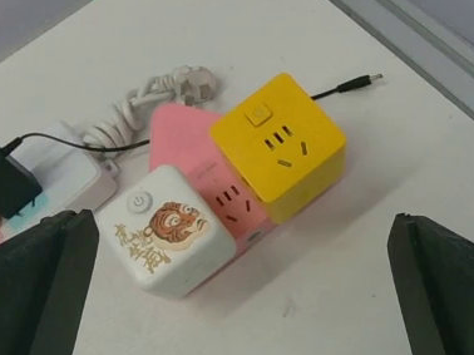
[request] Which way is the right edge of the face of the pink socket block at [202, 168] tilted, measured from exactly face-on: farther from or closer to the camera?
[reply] Closer.
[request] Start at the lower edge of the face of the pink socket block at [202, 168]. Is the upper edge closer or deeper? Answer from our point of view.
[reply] Deeper.
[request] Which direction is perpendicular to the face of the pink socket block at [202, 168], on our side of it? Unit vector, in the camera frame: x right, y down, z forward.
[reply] (-0.19, -0.32, -0.93)
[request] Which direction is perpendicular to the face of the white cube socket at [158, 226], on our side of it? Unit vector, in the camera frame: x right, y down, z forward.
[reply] (-0.16, -0.32, -0.93)
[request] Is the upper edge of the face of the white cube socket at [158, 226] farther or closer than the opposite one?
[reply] Farther.
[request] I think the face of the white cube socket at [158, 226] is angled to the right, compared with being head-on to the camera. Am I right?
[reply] Nope.
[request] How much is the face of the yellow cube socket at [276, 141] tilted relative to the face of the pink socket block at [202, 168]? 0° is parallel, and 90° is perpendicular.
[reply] 2 degrees.
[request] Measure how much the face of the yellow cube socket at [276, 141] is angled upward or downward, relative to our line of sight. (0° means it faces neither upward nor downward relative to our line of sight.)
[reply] 22 degrees up.
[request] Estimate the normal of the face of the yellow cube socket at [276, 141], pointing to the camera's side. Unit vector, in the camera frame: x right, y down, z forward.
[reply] (-0.16, -0.30, -0.94)
